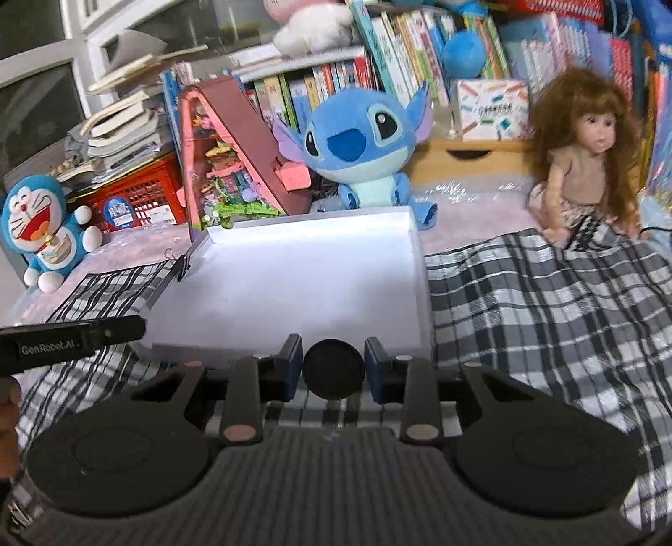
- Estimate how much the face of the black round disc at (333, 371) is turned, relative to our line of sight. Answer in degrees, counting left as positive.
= 7
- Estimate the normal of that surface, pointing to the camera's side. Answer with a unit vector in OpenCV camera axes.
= [-0.12, -0.28, -0.95]
